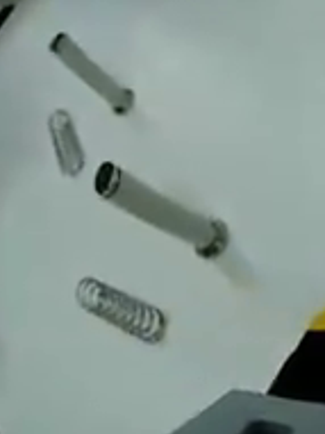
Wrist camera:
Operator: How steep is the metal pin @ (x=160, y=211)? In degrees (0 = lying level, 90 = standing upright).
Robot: 88 degrees
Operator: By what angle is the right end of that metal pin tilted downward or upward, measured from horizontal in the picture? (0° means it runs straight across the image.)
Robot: 28 degrees down
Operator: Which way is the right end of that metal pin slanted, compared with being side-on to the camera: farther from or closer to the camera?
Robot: Farther
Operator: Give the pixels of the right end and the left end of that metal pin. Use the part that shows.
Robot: (x=226, y=244) and (x=96, y=174)
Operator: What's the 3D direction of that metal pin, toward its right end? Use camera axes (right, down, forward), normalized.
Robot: [0.70, 0.32, 0.63]
